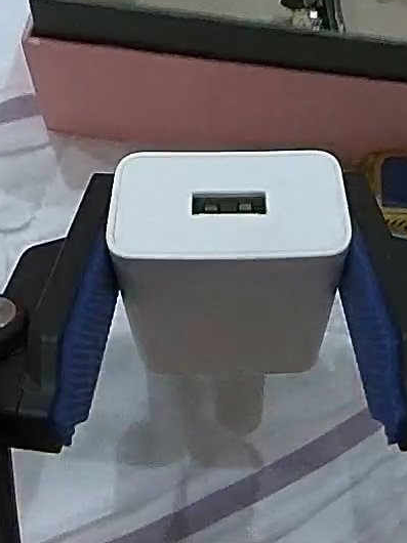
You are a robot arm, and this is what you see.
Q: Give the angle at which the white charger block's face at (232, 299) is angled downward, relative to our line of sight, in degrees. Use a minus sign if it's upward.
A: 60
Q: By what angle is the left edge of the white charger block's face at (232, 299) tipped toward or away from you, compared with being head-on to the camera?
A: 3 degrees toward me
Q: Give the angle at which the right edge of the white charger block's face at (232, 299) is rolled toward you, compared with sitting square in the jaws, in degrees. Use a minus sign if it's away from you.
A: 0
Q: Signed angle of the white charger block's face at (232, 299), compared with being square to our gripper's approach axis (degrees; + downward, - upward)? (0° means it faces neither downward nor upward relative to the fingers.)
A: 20
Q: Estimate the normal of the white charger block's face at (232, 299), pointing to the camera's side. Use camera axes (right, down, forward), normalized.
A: (0.00, 0.85, -0.53)
